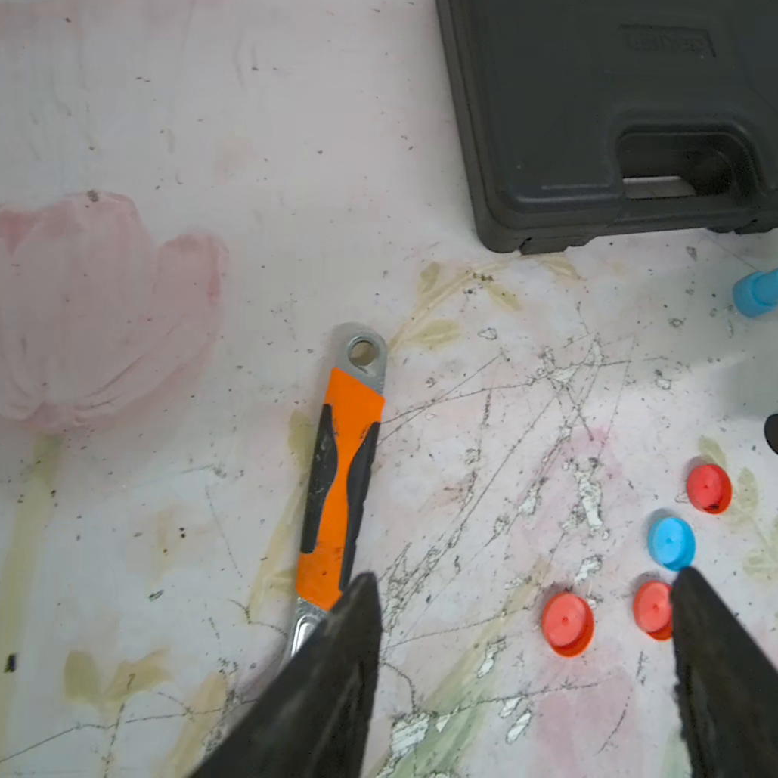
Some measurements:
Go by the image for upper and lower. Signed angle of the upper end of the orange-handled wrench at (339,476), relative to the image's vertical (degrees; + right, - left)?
10
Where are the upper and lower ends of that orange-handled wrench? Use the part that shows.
(365,326) and (308,654)
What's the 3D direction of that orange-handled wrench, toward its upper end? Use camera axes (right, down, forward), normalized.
[0.14, -0.98, 0.14]
